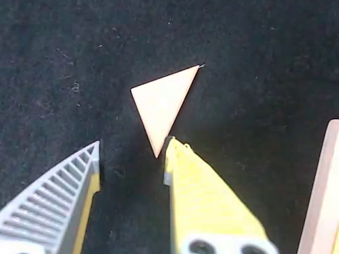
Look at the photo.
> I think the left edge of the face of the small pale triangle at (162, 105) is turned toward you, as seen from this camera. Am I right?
yes
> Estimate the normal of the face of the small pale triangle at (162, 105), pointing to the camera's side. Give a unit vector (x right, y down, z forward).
x=0.18, y=0.03, z=-0.98
